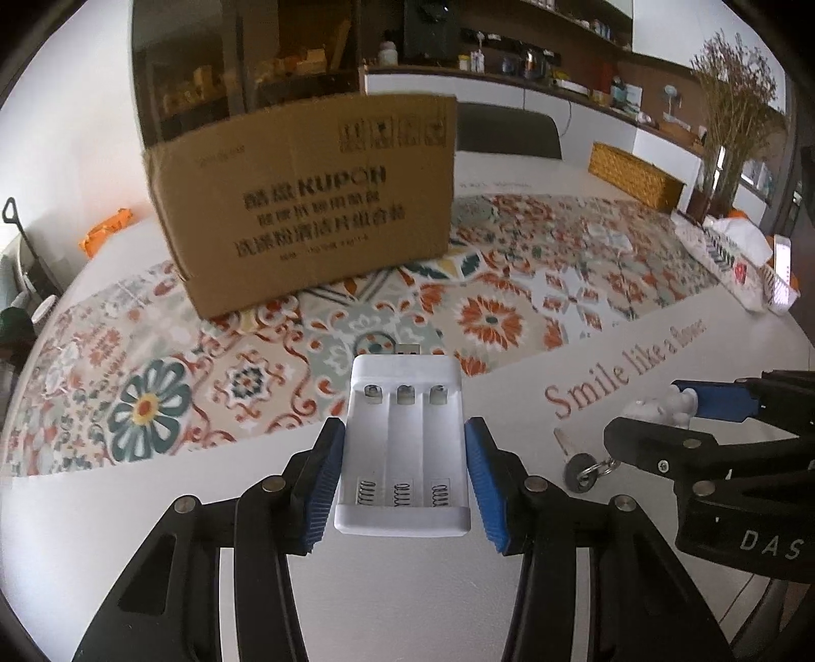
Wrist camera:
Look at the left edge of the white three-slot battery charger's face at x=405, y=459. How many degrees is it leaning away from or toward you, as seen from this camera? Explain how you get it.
Normal (right, down, forward): [0.07, -0.72, -0.69]
Result: toward by 4°
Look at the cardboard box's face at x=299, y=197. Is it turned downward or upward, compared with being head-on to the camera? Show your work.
Normal (right, down, forward): [0.40, 0.65, -0.65]
Result: down
